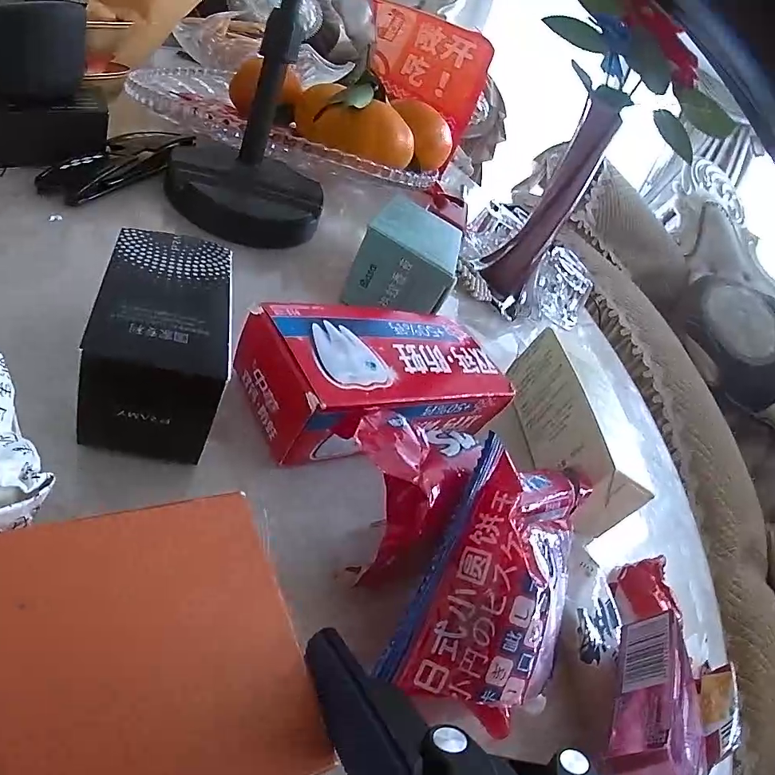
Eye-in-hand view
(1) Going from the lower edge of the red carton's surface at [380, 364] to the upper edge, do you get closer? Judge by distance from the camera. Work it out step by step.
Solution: Normal (right, down, forward): (0.49, -0.65, -0.58)
Result: No
